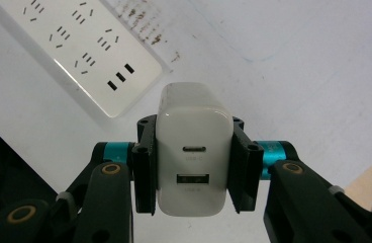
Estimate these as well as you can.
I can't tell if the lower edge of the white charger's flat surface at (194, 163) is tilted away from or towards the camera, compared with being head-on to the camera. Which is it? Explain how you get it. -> Normal (right, down, forward): x=0.11, y=0.31, z=-0.94
Result: Away.
